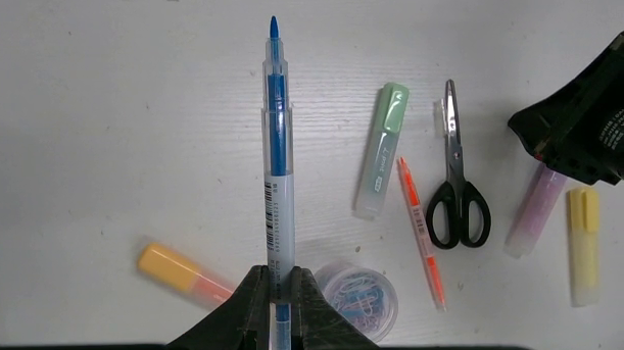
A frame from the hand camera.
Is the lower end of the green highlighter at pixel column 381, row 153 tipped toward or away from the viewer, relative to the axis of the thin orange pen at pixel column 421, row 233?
toward
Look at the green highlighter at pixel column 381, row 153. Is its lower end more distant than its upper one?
no
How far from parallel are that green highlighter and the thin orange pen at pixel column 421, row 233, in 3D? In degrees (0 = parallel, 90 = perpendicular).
31°
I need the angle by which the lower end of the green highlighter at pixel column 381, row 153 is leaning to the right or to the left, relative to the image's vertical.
left by 13°
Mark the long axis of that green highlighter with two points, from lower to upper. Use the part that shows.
column 366, row 218 and column 397, row 83
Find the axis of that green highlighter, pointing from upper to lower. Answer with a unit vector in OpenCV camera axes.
[-0.23, 0.96, -0.16]
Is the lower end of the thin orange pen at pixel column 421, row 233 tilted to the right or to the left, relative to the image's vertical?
right
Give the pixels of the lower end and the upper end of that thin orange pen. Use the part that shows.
column 443, row 311 and column 400, row 157
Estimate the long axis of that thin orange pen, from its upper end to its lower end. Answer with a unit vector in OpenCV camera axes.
[0.29, 0.95, -0.04]
